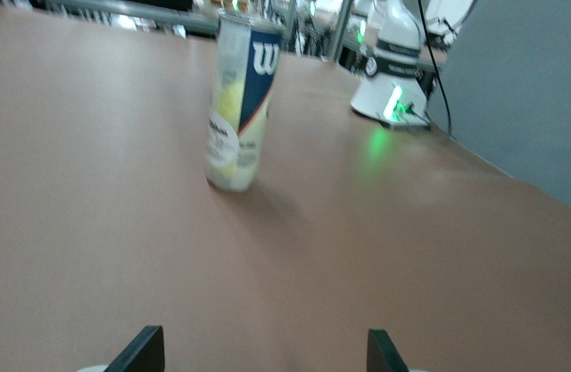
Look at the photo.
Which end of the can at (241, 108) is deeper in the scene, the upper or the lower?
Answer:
the lower end
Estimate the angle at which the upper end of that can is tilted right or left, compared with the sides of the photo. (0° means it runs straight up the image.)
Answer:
8° right
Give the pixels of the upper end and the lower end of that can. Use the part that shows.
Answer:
(254, 16) and (229, 190)
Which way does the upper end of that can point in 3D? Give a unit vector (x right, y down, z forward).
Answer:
[0.21, -0.85, -0.49]
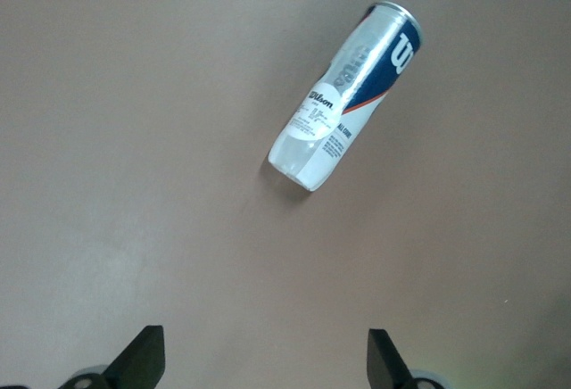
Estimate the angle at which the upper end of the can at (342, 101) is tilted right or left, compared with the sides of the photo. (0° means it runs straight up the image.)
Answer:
36° right
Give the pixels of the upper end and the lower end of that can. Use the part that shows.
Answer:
(407, 11) and (287, 176)
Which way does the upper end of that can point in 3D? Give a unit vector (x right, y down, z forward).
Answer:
[0.59, -0.81, 0.01]
